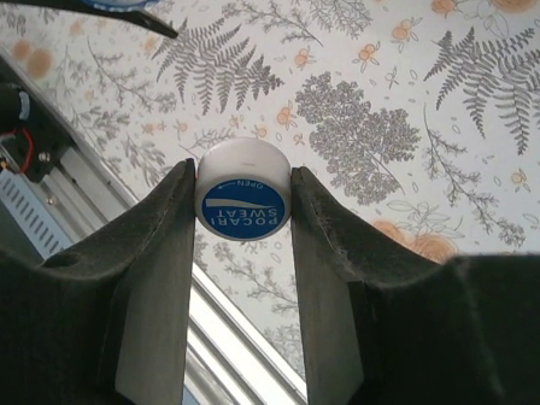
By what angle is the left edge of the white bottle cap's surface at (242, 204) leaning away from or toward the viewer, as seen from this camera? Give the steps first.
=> Normal (right, down, forward): [0.05, 0.59, -0.81]
Result: 0°
